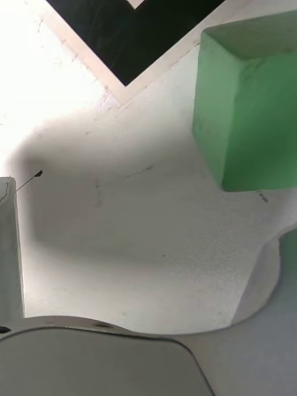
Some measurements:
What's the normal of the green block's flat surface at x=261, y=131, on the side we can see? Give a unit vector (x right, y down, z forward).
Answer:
(0.08, 0.60, -0.79)
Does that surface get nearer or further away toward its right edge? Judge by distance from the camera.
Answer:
further away
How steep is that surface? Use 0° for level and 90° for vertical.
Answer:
3°
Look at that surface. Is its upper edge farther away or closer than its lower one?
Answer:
closer
